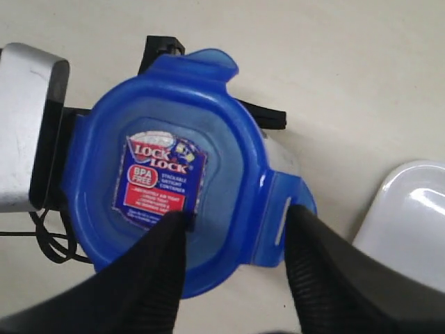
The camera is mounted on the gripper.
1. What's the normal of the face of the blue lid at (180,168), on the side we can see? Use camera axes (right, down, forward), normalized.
[-0.28, 0.05, -0.96]
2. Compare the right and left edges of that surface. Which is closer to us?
Right
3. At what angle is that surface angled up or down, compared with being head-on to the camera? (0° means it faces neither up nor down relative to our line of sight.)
3° down
